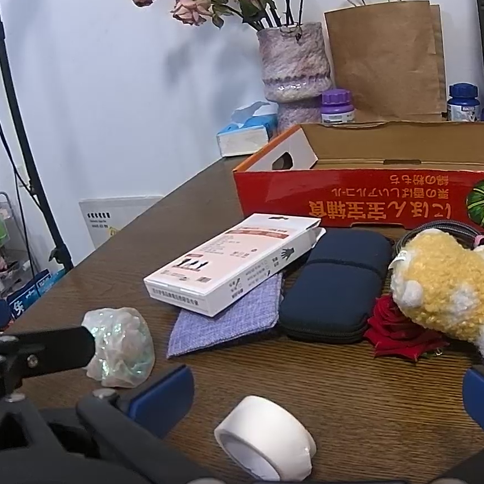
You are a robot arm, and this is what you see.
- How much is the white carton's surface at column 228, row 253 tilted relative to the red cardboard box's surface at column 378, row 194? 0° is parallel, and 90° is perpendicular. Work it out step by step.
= Normal (right, down, forward): [-0.25, -0.91, -0.34]
Other normal: [-0.43, 0.52, -0.74]
Result: 83 degrees
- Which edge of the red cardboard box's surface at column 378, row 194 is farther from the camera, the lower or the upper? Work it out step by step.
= Normal (right, down, forward): [-0.43, 0.52, -0.74]
Result: lower
